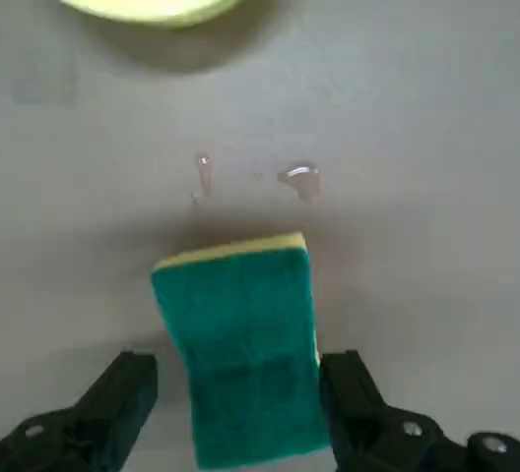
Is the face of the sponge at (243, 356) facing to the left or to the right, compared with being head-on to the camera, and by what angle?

Left by 3 degrees

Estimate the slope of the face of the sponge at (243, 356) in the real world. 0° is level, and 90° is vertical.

1 degree

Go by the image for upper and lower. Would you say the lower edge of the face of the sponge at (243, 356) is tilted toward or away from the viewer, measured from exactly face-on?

Away

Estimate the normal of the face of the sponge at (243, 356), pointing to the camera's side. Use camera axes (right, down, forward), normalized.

[0.00, 0.19, -0.98]

